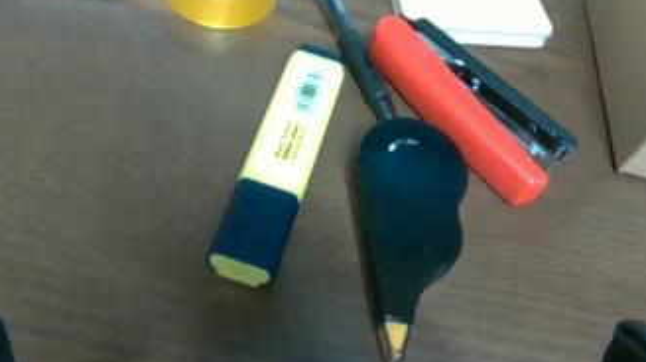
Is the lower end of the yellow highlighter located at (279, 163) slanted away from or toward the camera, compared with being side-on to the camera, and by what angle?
toward by 38°

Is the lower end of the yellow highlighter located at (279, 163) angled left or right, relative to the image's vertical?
left

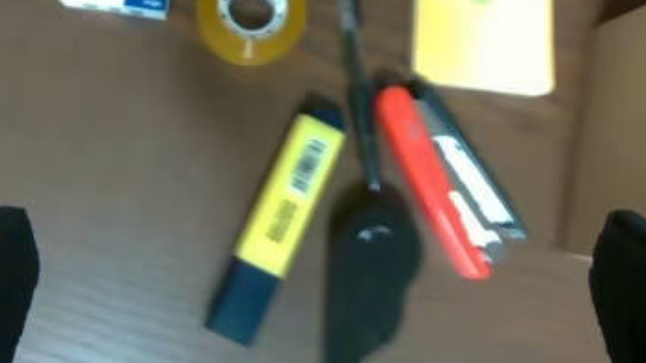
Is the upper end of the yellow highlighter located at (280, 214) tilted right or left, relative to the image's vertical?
right

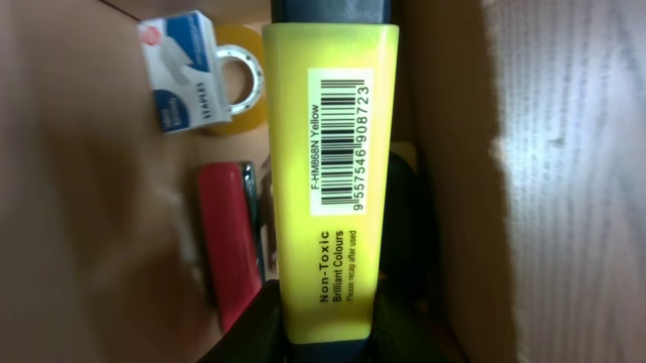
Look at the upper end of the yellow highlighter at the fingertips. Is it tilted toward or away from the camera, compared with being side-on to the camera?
toward

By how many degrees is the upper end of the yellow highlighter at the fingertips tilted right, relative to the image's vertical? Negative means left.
1

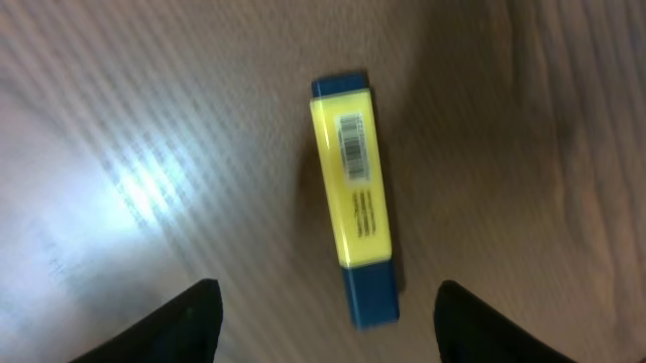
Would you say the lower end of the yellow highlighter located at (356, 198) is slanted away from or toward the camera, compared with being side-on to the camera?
away

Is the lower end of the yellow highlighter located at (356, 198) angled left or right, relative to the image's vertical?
right

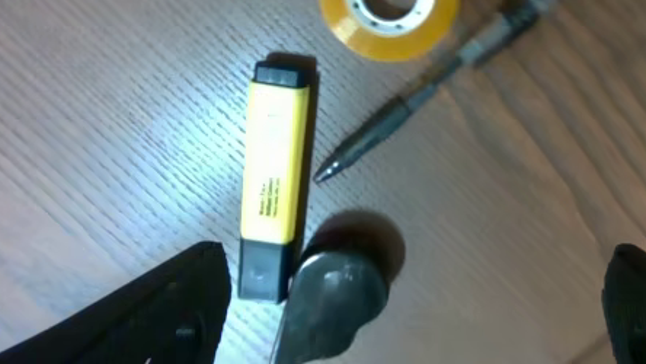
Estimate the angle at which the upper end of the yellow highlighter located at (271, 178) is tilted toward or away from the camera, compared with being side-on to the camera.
toward by 27°

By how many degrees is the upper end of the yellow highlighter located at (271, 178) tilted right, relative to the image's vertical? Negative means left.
4

